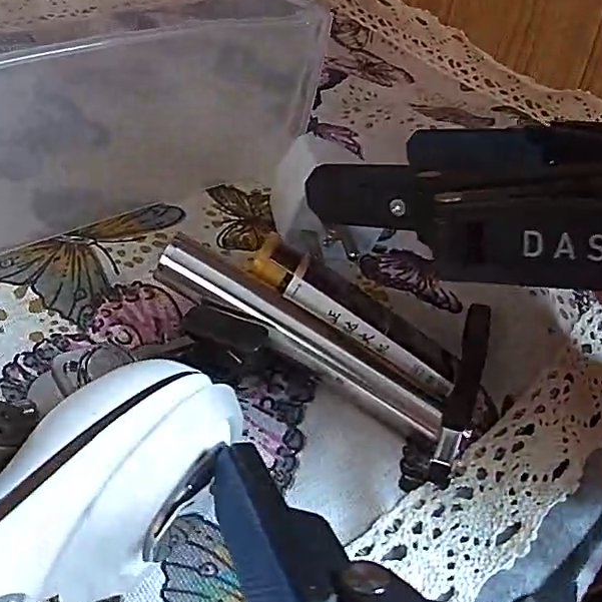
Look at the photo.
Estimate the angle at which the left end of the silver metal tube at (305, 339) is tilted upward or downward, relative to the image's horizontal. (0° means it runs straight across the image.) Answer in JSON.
{"direction": "up", "degrees": 36}
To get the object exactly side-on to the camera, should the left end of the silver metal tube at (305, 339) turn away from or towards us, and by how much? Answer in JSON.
{"turn": "away", "degrees": 5}
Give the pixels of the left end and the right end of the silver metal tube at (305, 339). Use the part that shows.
(168, 244) and (438, 438)
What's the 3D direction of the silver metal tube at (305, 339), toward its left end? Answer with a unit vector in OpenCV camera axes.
[-0.82, -0.57, -0.05]
